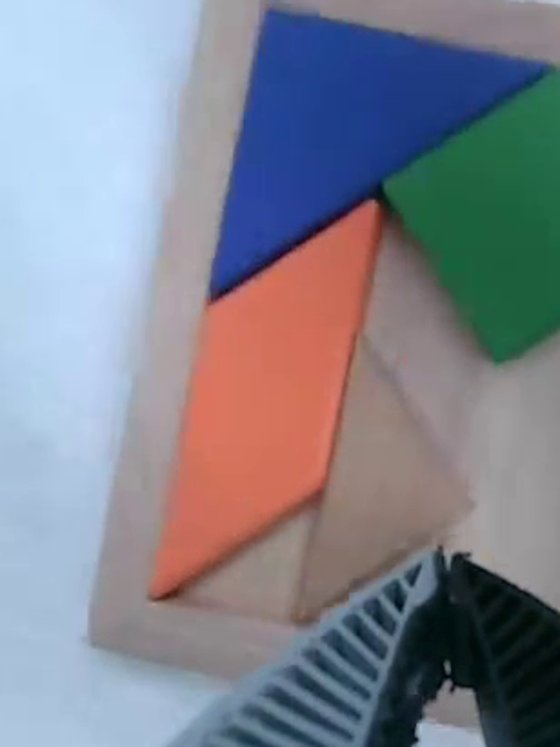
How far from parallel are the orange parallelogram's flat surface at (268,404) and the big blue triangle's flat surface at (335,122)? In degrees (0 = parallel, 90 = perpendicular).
1°
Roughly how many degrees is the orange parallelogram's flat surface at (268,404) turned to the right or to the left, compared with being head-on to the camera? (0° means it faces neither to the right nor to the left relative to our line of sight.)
20° left
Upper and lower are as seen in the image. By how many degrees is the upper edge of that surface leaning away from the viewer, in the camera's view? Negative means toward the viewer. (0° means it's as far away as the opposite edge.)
5
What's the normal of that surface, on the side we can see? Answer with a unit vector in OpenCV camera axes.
[-0.32, -0.12, -0.94]
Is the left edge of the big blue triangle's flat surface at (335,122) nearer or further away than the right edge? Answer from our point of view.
further away
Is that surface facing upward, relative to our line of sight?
yes
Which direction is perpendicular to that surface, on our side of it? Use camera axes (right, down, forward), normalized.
[-0.34, -0.11, -0.94]
